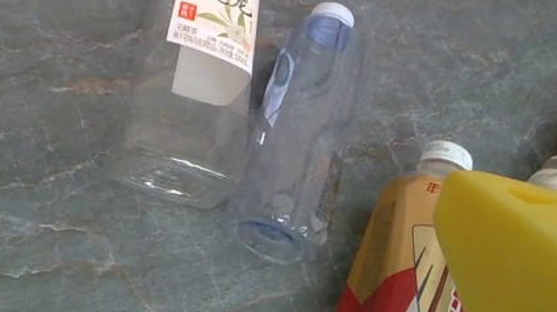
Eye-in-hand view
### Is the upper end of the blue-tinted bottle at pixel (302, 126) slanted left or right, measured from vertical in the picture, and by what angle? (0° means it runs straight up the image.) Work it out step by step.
Ends: upper (330, 2); lower (271, 260)
Result: Right by 13°.

